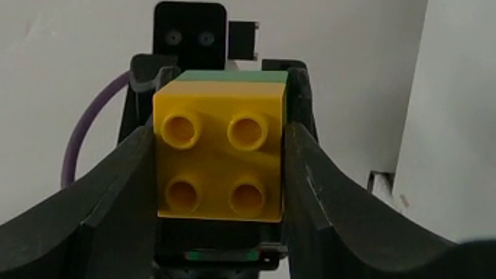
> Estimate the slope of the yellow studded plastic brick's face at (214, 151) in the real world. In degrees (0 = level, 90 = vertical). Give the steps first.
Normal (right, down, forward): [-0.04, 0.21, -0.98]
Up: [-0.99, -0.09, -0.04]
Result: 87°
